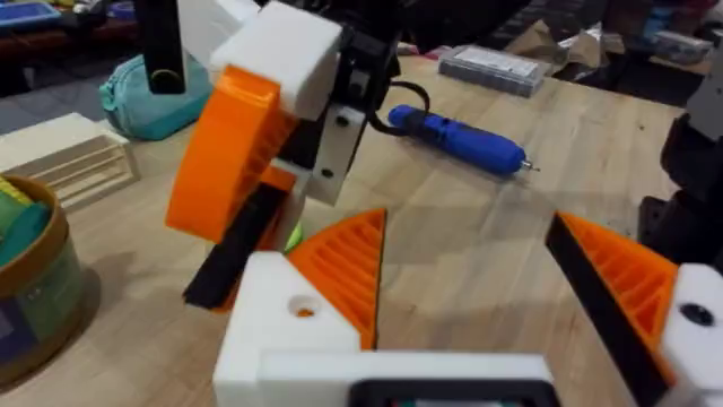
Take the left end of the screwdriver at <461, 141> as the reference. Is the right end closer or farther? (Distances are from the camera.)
Closer.

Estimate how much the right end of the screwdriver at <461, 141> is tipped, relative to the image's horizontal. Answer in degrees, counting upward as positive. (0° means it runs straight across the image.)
-22

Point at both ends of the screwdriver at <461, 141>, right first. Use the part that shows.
<538, 172> and <389, 112>

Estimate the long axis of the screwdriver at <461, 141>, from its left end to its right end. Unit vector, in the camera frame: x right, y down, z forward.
[0.77, 0.43, -0.48]

